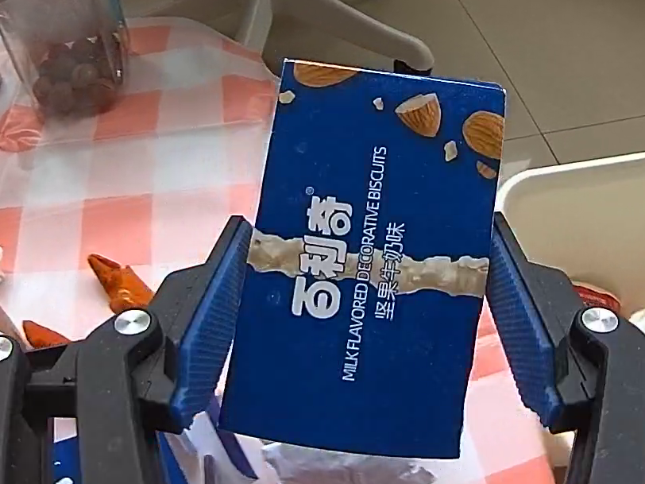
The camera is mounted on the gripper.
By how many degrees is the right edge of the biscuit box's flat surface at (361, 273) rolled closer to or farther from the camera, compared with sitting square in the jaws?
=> farther by 1 degree
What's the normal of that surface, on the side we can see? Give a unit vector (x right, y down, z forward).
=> x=-0.06, y=-0.01, z=-1.00
